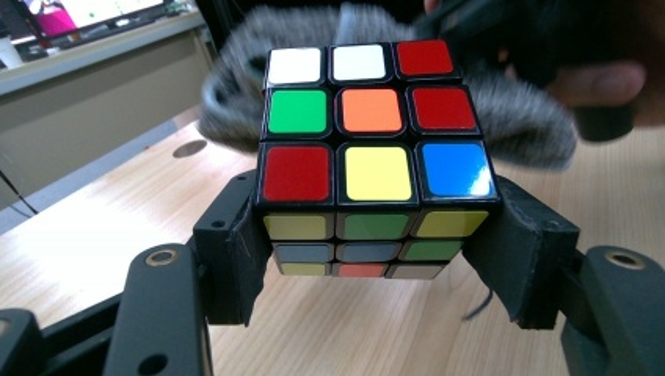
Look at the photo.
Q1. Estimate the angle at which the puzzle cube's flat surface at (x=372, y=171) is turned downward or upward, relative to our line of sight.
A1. up by 28 degrees

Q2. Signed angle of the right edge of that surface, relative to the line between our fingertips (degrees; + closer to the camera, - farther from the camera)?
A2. 1

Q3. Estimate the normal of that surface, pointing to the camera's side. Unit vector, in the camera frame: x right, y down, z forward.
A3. x=-0.01, y=-0.42, z=-0.91

